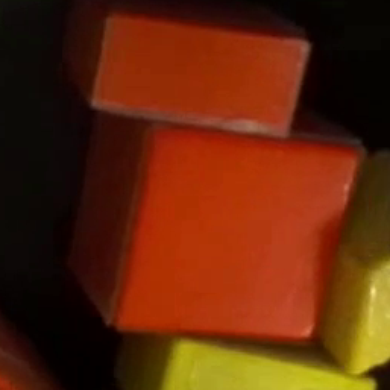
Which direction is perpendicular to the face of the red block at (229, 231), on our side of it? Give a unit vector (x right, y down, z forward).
x=0.30, y=0.34, z=-0.89

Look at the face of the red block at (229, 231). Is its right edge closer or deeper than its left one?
deeper

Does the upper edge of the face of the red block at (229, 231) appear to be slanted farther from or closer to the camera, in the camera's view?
closer

